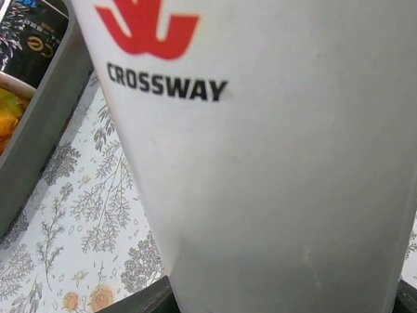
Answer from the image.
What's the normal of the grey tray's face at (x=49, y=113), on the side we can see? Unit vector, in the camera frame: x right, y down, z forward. (0.92, 0.32, -0.22)
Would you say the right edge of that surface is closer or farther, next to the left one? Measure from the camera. Farther.
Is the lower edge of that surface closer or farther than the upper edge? Farther.
